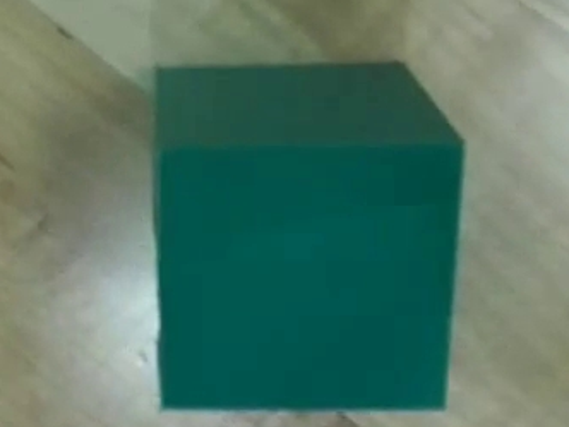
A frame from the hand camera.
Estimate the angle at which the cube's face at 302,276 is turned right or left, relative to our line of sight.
5 degrees right
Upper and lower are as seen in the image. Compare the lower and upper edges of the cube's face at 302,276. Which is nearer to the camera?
The upper edge
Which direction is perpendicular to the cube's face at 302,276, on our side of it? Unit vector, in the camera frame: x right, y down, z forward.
x=0.07, y=0.34, z=-0.94
